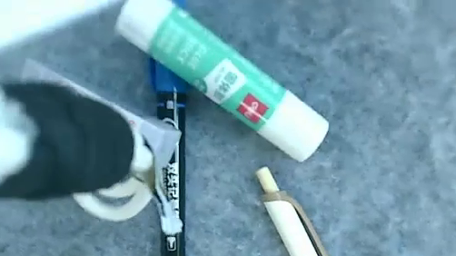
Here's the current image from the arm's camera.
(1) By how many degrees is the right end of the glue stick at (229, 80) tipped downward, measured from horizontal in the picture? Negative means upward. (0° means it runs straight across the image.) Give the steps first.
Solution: Ends: right (319, 144); left (123, 5)
Result: 35
